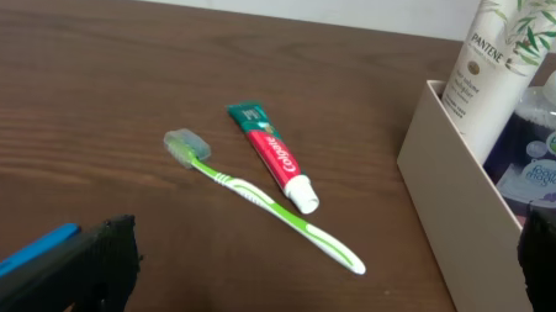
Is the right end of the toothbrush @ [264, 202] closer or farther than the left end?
closer
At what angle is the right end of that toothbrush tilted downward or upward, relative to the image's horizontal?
33° down
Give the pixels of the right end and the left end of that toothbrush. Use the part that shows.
[366, 268] and [163, 137]
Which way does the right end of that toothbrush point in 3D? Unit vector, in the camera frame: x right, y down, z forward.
(0.80, 0.47, -0.38)
